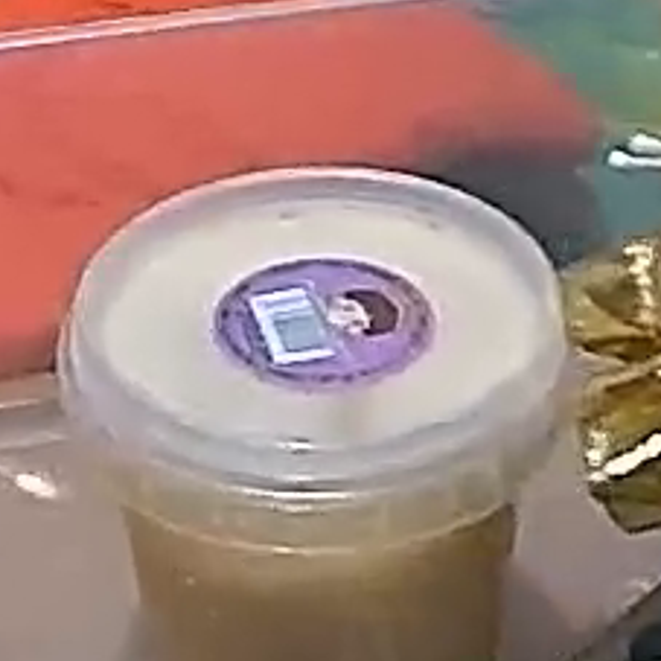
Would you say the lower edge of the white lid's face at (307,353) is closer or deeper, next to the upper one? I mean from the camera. closer
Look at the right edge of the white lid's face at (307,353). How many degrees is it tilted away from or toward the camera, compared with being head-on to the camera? 1 degree away
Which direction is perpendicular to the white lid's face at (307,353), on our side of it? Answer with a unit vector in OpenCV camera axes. [0.02, -0.77, -0.64]
